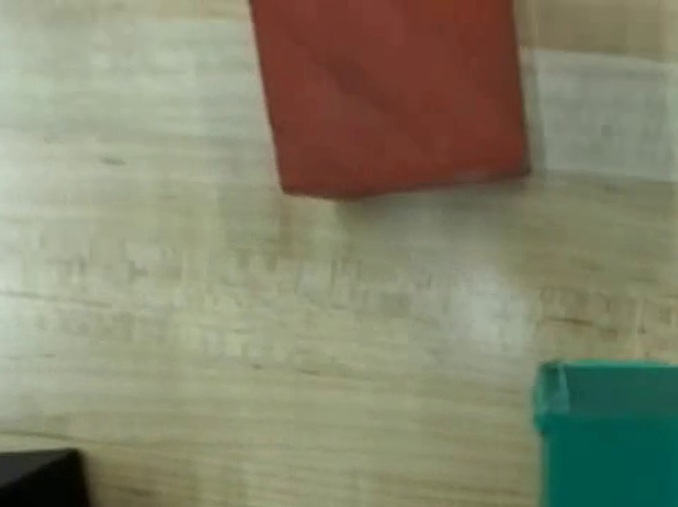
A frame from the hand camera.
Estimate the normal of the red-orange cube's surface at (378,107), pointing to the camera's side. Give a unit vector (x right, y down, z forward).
x=-0.20, y=0.30, z=-0.93
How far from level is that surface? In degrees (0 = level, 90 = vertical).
16°.
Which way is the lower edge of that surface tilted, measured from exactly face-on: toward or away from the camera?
Away.
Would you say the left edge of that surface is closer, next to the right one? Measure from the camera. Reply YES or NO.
NO
